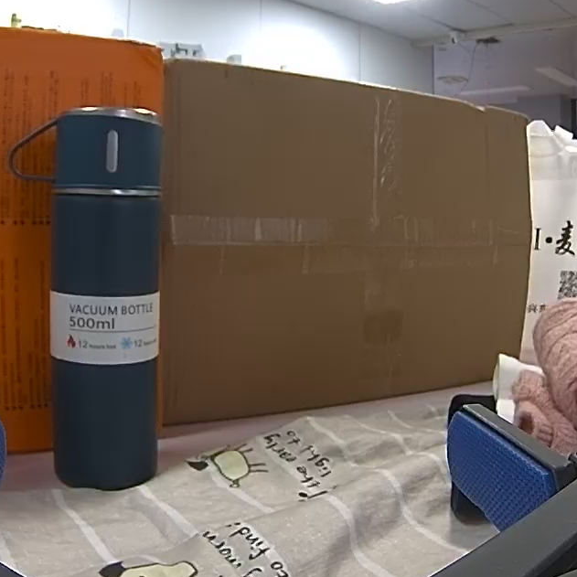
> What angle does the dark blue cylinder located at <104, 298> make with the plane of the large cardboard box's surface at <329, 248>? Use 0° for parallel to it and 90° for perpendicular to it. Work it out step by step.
Ends: upper <110, 107>; lower <104, 488>
Axis, lower to upper (right, down, forward): (0.03, -1.00, -0.08)
Other normal: (0.53, 0.11, -0.84)
Result: 1°
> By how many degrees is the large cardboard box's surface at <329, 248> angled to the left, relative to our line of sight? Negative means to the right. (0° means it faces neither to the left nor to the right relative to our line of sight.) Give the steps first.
Normal (right, down, forward): (0.53, 0.11, -0.84)
Result: -36
